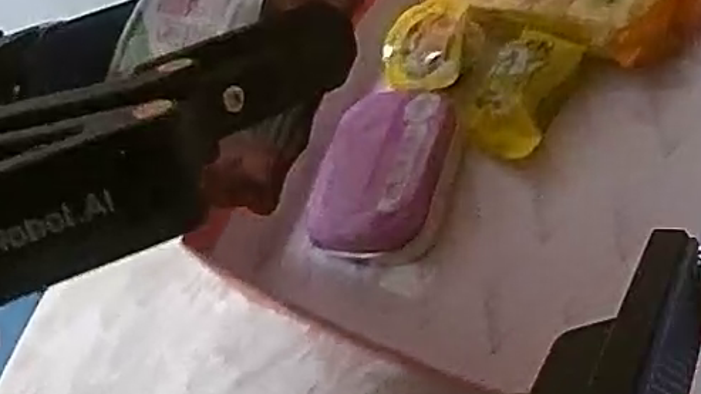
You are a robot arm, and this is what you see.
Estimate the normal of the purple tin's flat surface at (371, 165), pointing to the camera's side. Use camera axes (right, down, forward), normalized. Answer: x=-0.57, y=-0.54, z=-0.62
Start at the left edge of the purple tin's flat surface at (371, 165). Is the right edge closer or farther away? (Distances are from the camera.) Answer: closer
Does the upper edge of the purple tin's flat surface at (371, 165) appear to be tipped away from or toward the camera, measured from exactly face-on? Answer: away from the camera
